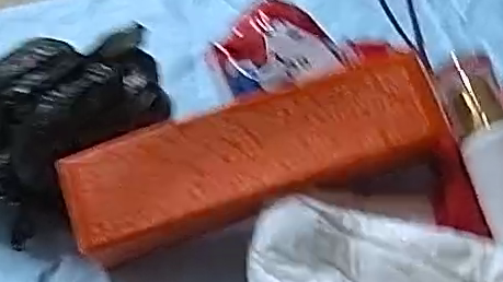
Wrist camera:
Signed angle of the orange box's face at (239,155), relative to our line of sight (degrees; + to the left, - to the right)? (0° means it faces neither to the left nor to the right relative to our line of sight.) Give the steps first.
Normal (right, down, forward): [0.00, -0.35, -0.94]
Result: 1

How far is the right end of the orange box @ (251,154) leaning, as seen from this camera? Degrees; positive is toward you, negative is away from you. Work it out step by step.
Ends: right (435,90); left (70,225)
Axis, left to right (right, down, forward): [0.93, -0.34, 0.12]
Result: -7

